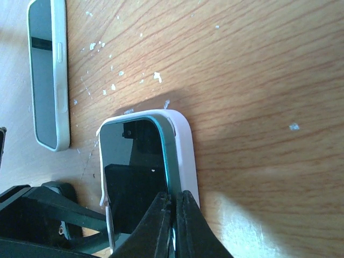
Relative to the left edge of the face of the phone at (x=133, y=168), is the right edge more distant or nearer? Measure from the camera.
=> Nearer.
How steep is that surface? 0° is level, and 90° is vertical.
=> 3°.
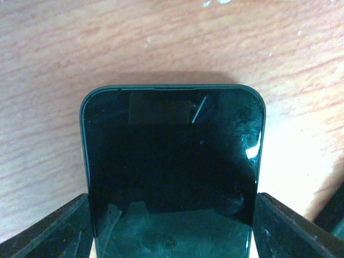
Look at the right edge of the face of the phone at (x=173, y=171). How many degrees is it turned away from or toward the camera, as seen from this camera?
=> 3° away.
